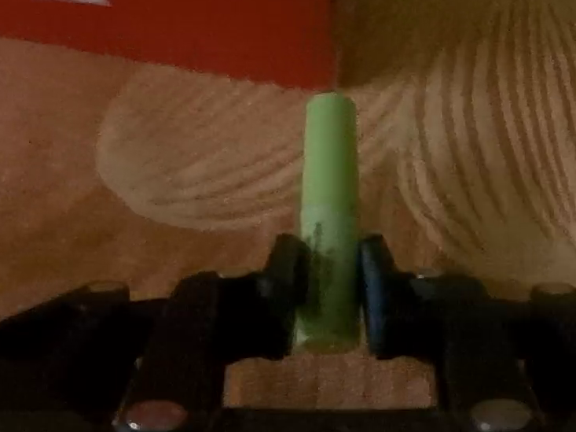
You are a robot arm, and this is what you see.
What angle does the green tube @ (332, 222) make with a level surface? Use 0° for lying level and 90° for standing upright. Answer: 8 degrees
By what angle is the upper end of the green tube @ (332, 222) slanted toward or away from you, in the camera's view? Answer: away from me by 37 degrees
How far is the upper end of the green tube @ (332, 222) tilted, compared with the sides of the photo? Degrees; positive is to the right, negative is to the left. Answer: -1
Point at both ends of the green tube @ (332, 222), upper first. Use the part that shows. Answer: (330, 93) and (334, 351)
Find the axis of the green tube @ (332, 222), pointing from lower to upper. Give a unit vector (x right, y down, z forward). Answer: (0.03, -0.81, 0.59)
